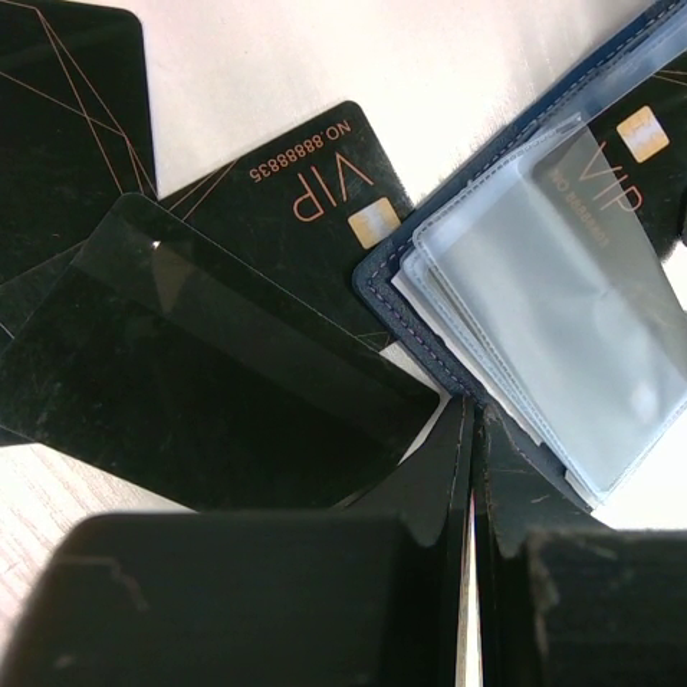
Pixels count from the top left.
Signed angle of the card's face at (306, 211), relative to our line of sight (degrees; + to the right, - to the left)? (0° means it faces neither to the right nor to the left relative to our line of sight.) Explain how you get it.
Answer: Normal (right, down, forward): (0.19, 0.19, -0.96)
Result: 7
